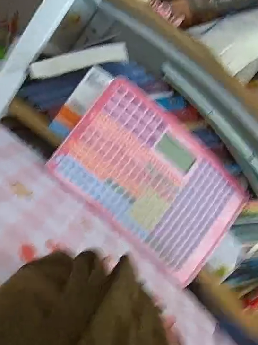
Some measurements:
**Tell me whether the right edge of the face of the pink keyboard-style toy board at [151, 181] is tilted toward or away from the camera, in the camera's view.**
Away from the camera

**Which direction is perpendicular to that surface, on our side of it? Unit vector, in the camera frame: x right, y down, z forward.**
(0.25, -0.12, -0.96)

